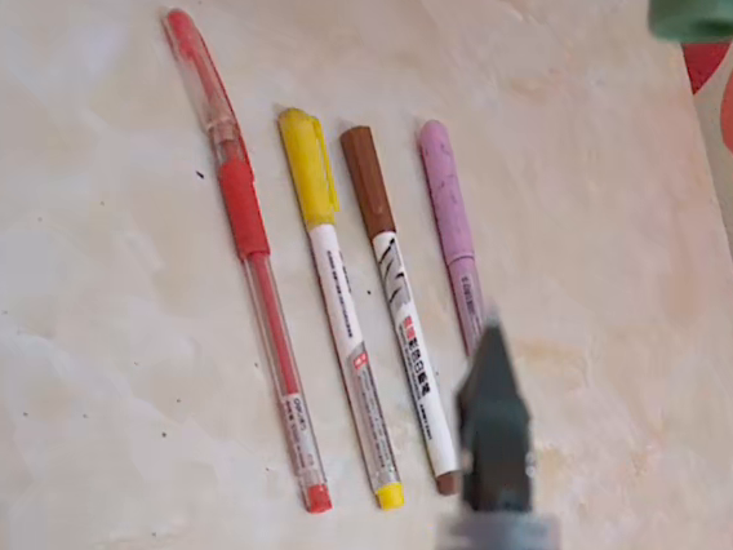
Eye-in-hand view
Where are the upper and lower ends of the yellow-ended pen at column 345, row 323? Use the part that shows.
column 294, row 108 and column 389, row 509
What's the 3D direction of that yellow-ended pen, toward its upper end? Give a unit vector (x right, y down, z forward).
[-0.22, -0.91, 0.36]
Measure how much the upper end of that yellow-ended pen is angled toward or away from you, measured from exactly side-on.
away by 20°
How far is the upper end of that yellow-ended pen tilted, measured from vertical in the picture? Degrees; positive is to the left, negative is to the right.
13
